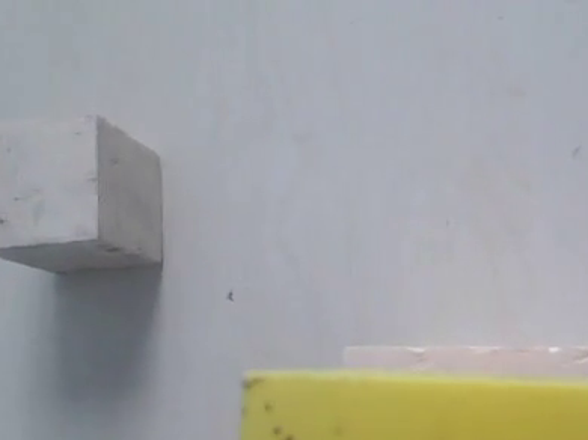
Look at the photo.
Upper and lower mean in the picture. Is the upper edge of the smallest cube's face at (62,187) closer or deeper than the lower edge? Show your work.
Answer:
Normal (right, down, forward): x=-0.30, y=-0.27, z=-0.91
Result: Deeper.
